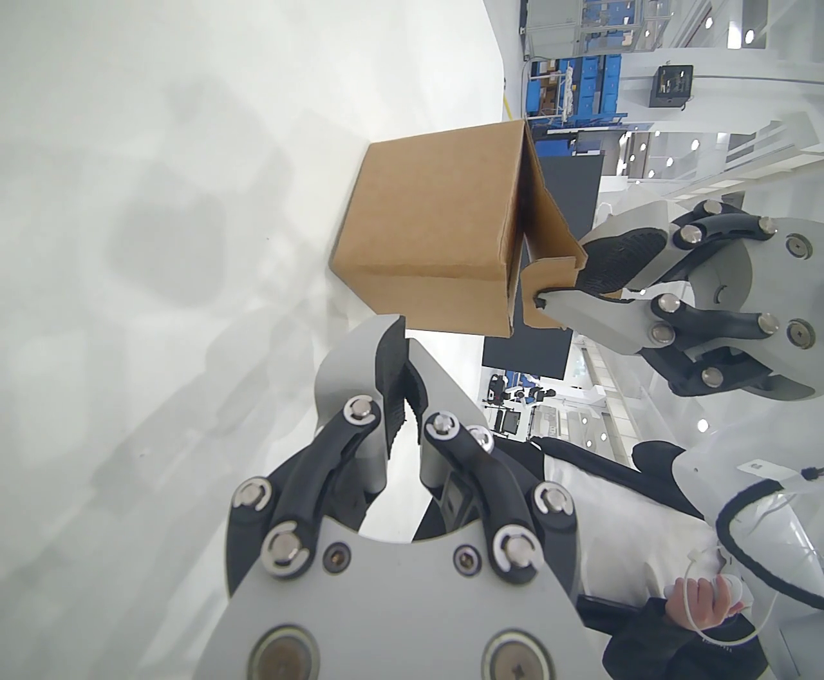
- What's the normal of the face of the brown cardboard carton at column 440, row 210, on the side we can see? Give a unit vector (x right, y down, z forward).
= [-0.29, -0.33, -0.90]
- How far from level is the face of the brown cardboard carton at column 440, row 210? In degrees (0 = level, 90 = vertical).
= 88 degrees
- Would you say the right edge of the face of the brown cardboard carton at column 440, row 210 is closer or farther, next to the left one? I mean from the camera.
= Closer
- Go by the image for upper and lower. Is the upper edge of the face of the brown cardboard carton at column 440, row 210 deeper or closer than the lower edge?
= Deeper
